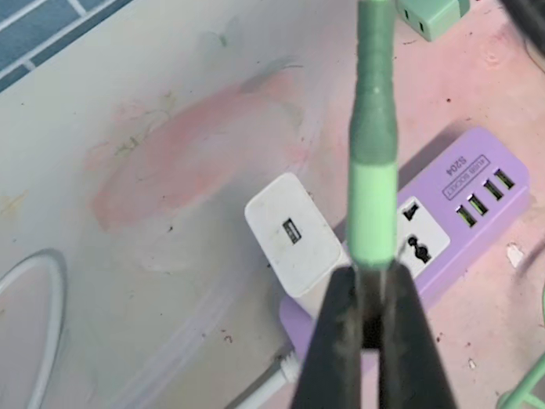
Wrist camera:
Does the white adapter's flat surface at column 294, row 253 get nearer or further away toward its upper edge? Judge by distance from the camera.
further away
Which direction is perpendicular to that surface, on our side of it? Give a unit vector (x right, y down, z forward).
(-0.32, -0.34, -0.88)
